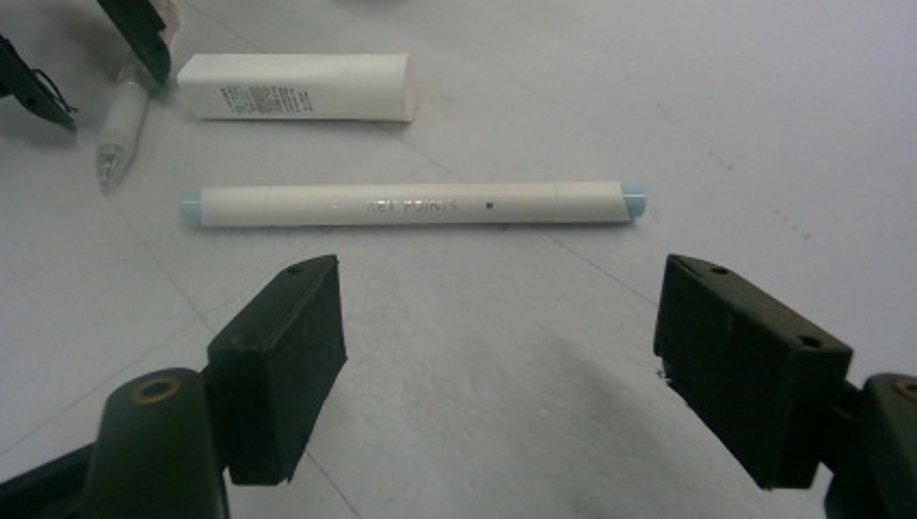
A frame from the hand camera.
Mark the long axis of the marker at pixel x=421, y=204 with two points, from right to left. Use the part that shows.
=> x=645, y=200 and x=182, y=208
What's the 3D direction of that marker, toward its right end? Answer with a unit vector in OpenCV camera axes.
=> [1.00, -0.02, 0.00]
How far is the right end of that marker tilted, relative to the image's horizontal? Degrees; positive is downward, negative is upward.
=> -1
